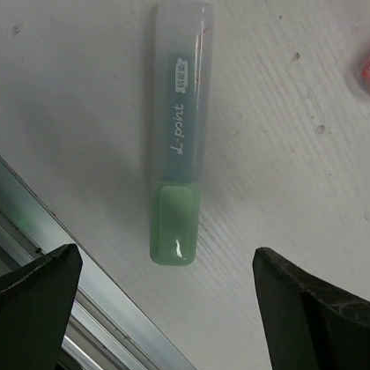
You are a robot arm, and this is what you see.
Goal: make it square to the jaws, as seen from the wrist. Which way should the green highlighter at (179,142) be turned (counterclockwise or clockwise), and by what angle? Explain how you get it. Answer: Ends: upper (187,0); lower (172,265)
Axis, lower to upper (right, down, forward): [0.06, -0.98, -0.20]
Fingers: [-0.01, -0.72, 0.70]
Result: Turn it counterclockwise by 4°
